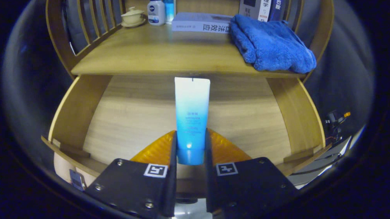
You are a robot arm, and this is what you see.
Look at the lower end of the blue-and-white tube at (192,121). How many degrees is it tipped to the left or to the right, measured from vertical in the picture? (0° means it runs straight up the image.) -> right by 1°
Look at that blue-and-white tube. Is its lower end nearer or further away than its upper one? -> further away
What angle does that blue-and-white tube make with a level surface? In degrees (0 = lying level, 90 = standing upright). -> 33°
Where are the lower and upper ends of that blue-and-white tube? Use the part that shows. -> (192,165) and (191,77)
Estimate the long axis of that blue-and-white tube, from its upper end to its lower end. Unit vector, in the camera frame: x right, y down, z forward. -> x=0.01, y=0.99, z=0.11
